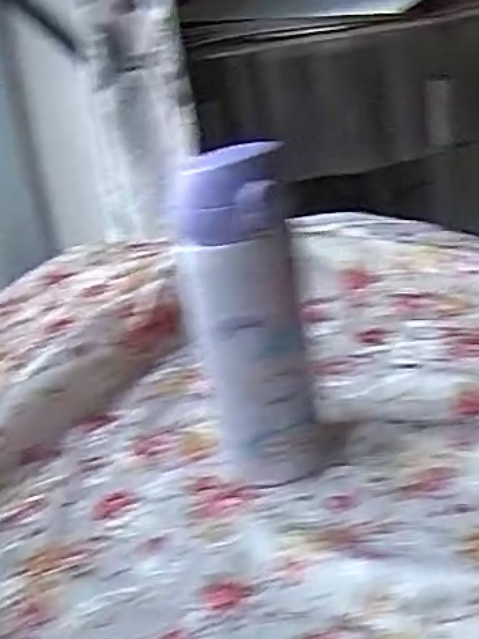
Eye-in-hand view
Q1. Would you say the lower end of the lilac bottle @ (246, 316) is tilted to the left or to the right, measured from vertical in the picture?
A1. to the right

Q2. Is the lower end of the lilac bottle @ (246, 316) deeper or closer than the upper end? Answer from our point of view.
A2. deeper

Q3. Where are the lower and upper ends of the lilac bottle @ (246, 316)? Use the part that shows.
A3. (284, 482) and (214, 150)

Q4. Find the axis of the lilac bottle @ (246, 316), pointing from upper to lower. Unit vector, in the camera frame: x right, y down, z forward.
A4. x=0.22, y=0.90, z=0.38

